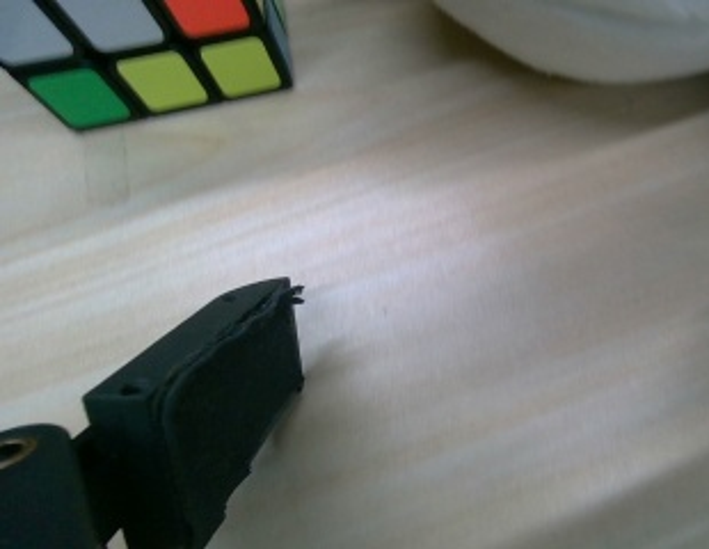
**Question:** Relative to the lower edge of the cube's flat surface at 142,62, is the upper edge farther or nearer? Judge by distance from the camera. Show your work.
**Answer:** Normal (right, down, forward): x=0.14, y=0.88, z=-0.45
Result: nearer

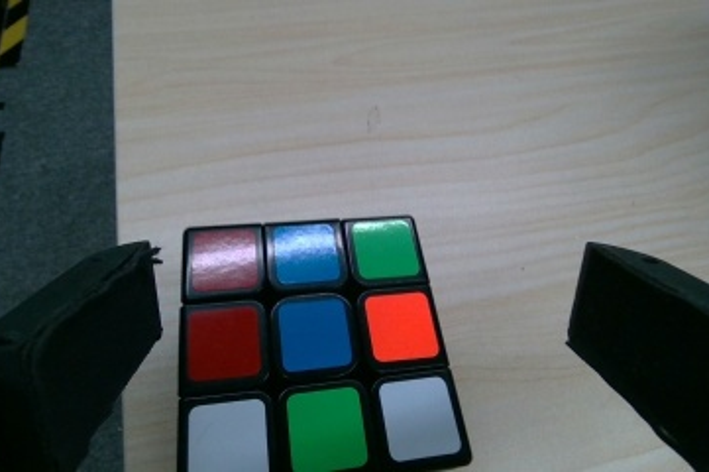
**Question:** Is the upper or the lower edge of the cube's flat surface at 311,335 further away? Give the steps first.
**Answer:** Normal (right, down, forward): x=0.15, y=-0.46, z=-0.88
Result: upper

